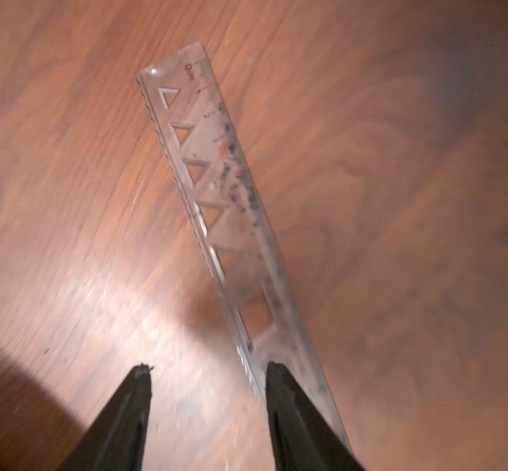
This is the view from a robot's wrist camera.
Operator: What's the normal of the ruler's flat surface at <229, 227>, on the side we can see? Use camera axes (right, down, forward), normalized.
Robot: (0.06, 0.13, -0.99)
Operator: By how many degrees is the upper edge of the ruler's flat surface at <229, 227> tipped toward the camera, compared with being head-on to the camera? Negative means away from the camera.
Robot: 6
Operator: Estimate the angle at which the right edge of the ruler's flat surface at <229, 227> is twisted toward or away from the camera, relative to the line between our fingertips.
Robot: 5 degrees toward
